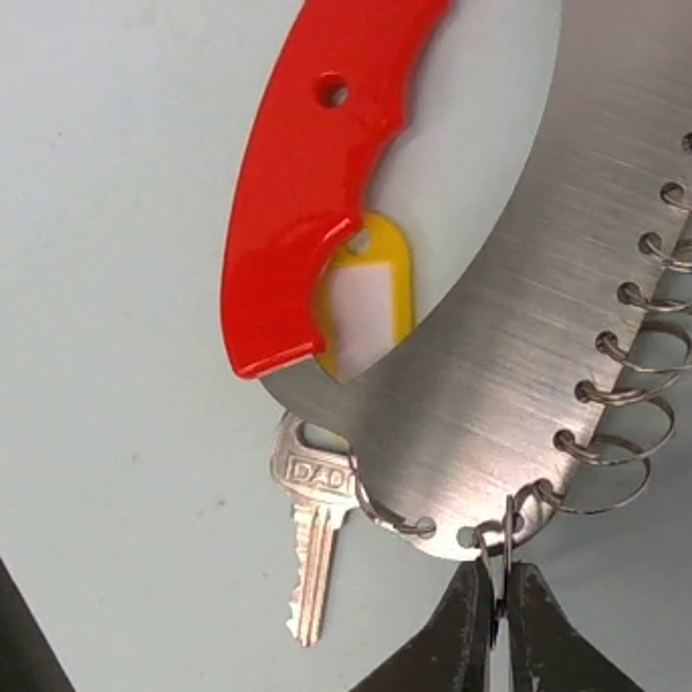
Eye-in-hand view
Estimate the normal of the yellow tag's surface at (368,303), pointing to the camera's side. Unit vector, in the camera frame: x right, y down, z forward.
x=-0.35, y=-0.03, z=-0.94
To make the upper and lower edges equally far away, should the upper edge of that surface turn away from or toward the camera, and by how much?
Turn it 5 degrees toward the camera.
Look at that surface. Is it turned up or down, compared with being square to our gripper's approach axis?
Up.
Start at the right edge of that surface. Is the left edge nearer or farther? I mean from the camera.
Farther.
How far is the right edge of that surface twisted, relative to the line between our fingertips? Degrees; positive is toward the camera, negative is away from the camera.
9
